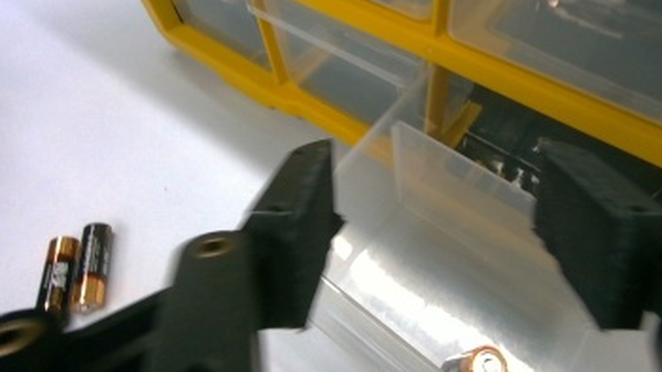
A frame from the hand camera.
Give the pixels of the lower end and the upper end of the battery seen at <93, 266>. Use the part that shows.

<86, 311> and <99, 223>

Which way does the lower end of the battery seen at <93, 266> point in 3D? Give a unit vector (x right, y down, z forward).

x=0.19, y=0.83, z=-0.52

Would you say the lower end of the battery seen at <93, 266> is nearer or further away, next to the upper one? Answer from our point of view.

nearer

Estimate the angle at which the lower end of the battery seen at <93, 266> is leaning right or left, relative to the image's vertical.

left by 8 degrees

